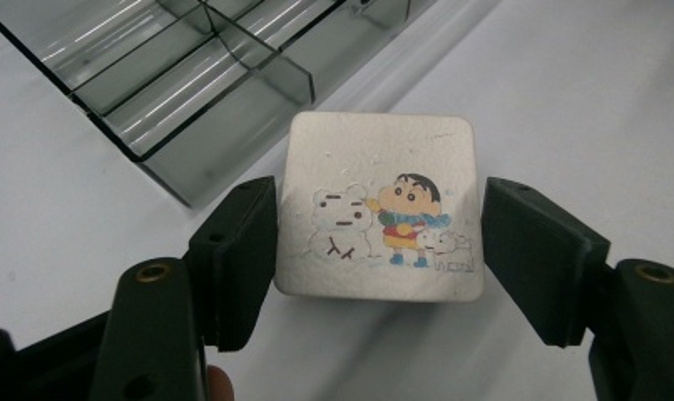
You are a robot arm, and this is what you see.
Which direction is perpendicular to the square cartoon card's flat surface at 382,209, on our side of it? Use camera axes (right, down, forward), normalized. x=-0.07, y=-0.36, z=-0.93
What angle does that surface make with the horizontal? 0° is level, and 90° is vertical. 3 deg
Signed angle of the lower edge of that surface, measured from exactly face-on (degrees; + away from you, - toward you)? -20
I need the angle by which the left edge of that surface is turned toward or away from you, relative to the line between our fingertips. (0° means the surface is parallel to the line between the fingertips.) 1 deg away
